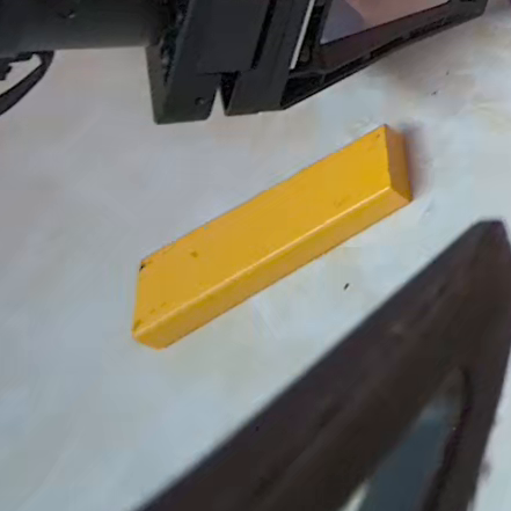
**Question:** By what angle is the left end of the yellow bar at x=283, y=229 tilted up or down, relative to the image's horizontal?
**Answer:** 30 deg down

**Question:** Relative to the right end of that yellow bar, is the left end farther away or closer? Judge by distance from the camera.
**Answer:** farther away

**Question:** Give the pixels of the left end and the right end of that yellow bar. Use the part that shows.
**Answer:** x=127, y=320 and x=410, y=155

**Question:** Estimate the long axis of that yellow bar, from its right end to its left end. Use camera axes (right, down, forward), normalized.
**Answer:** (-0.79, 0.41, 0.45)

